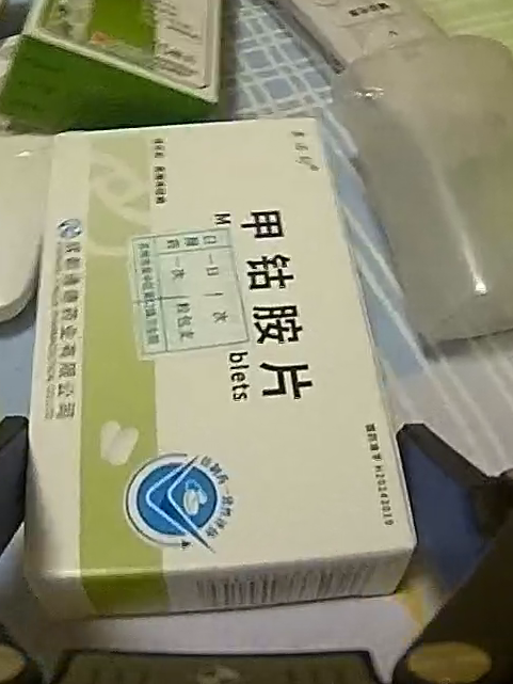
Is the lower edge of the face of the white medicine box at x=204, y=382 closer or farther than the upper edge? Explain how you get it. Normal (right, down, forward): (0.04, -0.53, -0.84)
Result: closer
